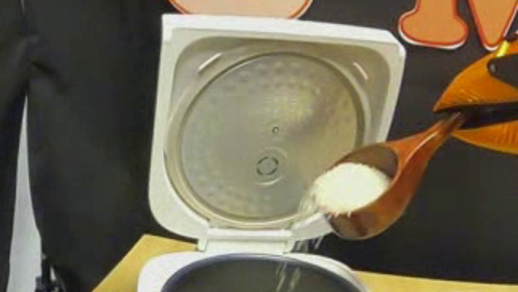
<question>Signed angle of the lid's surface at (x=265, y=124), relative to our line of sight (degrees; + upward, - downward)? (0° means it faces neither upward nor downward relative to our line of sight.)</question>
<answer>-26</answer>
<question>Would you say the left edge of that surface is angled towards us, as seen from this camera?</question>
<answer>yes</answer>
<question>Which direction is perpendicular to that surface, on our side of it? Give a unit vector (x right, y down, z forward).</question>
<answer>x=0.13, y=0.48, z=-0.87</answer>
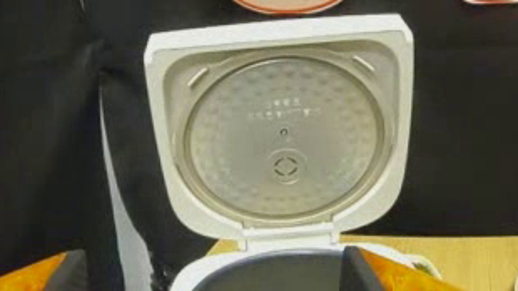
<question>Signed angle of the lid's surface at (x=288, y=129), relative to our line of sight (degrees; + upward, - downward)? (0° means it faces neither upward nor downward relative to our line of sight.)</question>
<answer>-32</answer>
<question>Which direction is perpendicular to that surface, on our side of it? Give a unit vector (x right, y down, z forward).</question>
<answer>x=-0.04, y=0.55, z=-0.83</answer>
